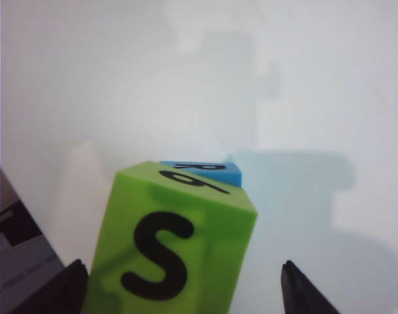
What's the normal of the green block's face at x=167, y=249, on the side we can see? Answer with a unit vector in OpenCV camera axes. [-0.02, 0.05, -1.00]
